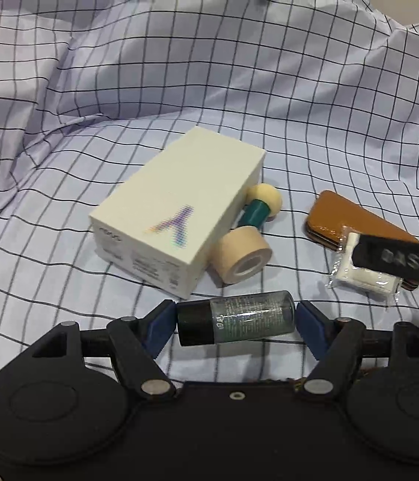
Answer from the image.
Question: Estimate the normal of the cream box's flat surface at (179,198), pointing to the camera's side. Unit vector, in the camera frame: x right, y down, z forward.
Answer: [0.12, -0.64, -0.76]

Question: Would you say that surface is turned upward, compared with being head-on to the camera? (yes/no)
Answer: yes

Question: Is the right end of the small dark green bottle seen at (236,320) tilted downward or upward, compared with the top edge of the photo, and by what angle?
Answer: upward by 8°

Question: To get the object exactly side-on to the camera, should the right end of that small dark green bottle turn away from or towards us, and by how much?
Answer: turn it towards us by 5°

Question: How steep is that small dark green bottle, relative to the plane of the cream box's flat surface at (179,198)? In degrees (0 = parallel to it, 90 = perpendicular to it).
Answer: 10°

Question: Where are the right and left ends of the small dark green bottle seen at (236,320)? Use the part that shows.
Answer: (295,310) and (177,327)

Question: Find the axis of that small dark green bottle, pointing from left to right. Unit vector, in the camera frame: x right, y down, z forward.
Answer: [0.99, -0.11, 0.02]

